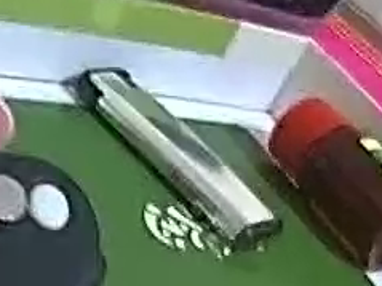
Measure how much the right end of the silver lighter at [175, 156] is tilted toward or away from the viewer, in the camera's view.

27 degrees toward.

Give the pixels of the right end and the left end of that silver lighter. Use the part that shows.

[264, 246] and [83, 68]

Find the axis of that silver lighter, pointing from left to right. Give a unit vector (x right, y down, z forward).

(0.64, 0.62, -0.45)

